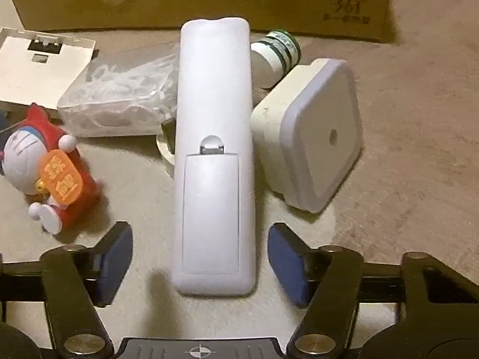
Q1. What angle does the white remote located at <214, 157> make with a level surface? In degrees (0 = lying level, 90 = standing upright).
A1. 19°

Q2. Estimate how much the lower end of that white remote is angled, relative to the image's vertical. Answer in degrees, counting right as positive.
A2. -1

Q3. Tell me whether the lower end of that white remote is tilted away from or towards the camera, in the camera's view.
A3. towards the camera

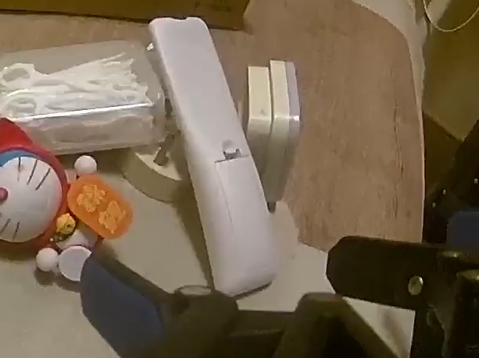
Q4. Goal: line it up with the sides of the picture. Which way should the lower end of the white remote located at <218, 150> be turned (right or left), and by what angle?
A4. turn it left by 16°

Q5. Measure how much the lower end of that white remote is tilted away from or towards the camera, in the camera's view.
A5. towards the camera by 13°

